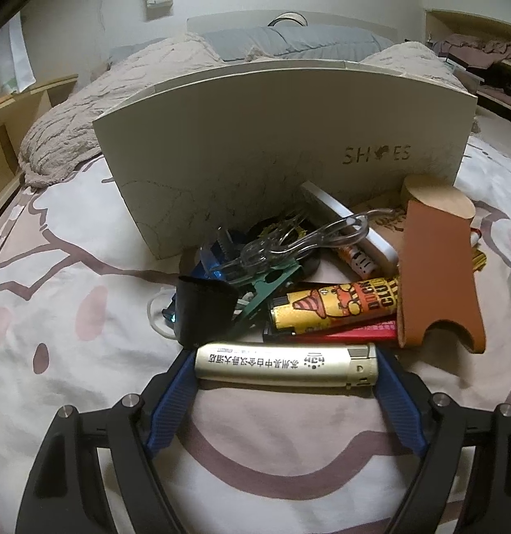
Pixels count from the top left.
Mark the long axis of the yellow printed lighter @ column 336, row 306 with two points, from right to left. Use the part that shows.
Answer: column 401, row 293 and column 270, row 318
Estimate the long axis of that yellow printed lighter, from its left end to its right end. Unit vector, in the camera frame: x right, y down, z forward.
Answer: [0.99, -0.16, -0.04]
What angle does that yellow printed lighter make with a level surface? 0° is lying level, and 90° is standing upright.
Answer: 1°.
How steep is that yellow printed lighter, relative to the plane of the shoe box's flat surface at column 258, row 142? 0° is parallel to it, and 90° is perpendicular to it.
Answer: 8°.
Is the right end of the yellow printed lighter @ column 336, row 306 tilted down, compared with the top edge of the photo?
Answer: No.
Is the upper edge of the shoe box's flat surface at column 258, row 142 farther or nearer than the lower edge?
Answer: Nearer.
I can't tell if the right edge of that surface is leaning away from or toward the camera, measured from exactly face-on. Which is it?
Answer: Away.
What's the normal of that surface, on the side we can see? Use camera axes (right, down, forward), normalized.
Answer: [0.24, 0.70, -0.68]
